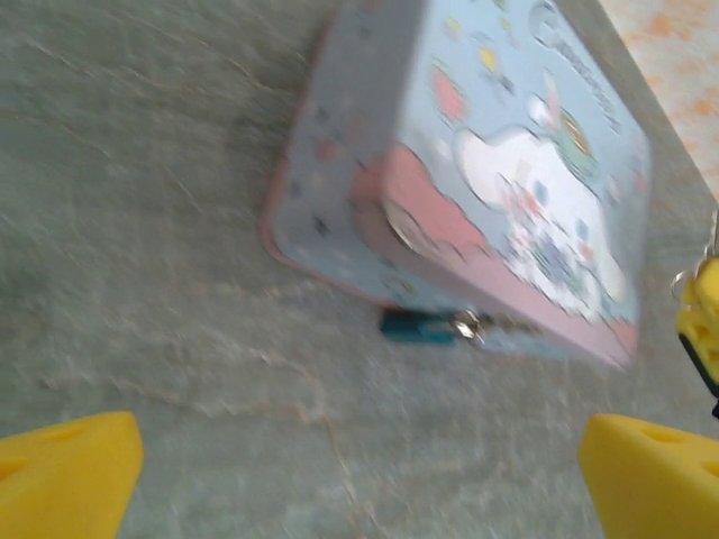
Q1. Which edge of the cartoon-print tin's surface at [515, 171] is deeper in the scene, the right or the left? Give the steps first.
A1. Normal (right, down, forward): [0.63, -0.05, -0.77]
Result: right

